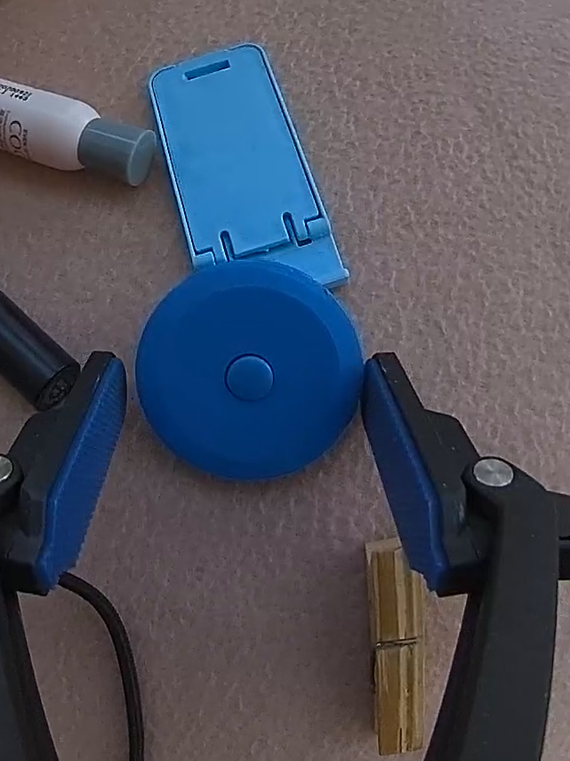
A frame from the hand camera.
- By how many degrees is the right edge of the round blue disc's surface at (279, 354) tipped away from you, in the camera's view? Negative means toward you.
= 1
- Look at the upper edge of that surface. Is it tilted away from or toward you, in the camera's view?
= toward me
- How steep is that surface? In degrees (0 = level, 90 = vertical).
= 15 degrees
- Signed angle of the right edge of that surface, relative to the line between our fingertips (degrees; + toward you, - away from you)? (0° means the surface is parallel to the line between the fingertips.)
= 3
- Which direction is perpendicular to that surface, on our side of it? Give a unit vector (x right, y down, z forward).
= [0.03, 0.19, -0.98]
